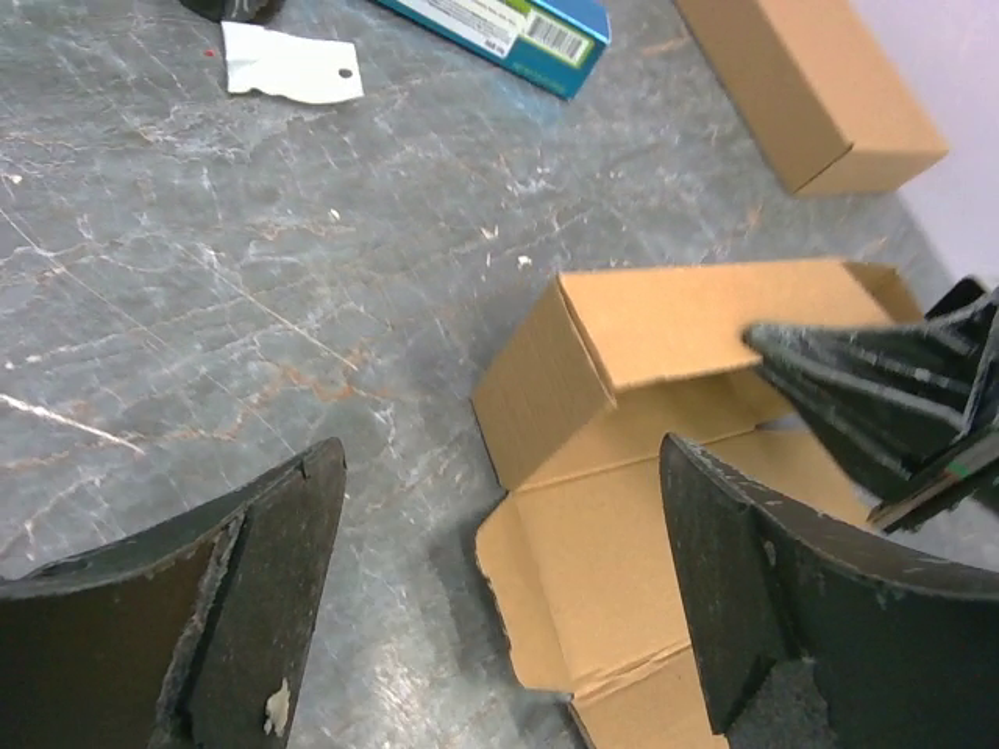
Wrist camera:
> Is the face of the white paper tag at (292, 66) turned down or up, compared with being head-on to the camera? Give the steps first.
Normal (right, down, forward): (0.35, -0.40, -0.84)
Result: up
